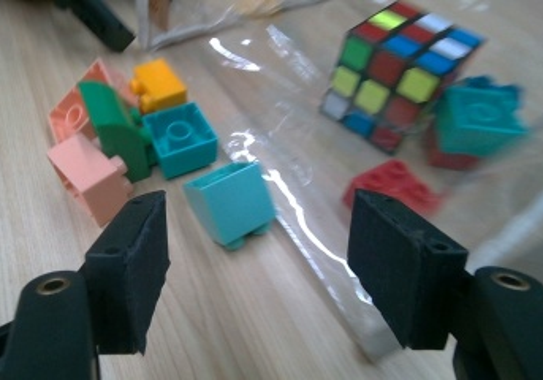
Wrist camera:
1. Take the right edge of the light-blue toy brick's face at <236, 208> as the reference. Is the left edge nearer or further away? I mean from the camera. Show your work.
Normal (right, down, forward): [0.49, 0.09, -0.86]
Result: nearer
